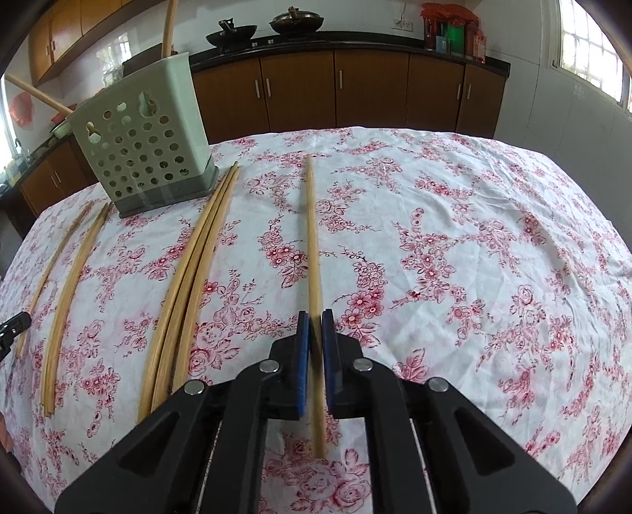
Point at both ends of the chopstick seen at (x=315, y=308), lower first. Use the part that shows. (x=320, y=458) and (x=309, y=155)
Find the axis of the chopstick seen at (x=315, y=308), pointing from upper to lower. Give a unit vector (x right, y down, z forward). x=0.03, y=0.75, z=-0.66
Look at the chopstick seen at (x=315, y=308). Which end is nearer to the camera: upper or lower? lower
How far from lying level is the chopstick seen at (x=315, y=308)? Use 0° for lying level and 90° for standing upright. 1°
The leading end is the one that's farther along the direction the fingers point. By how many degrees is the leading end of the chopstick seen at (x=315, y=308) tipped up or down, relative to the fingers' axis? 34° up
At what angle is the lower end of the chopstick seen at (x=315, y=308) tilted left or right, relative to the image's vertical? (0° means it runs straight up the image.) 2° right
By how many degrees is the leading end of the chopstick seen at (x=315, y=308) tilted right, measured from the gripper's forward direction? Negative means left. -2
